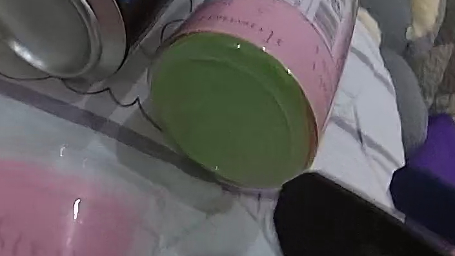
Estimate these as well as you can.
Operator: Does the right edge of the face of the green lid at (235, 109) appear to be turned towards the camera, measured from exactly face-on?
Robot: yes
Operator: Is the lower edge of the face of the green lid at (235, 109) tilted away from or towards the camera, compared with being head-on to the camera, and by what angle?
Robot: away from the camera by 38 degrees
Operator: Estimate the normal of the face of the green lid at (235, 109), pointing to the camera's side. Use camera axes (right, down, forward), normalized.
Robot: [-0.41, 0.60, -0.69]
